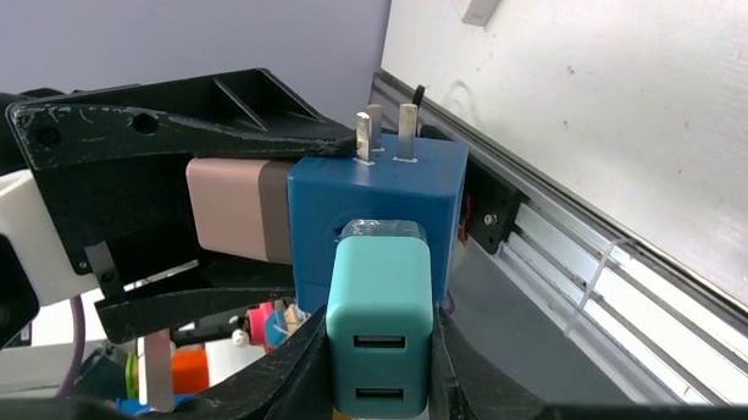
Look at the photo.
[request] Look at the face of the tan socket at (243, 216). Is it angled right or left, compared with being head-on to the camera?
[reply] left
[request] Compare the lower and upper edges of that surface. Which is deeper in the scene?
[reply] the lower edge
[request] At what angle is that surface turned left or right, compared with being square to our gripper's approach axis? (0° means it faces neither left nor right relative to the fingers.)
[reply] 15° left
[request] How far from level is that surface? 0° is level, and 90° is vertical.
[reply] 54°
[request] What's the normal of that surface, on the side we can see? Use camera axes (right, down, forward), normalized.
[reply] x=-0.30, y=0.45, z=-0.84
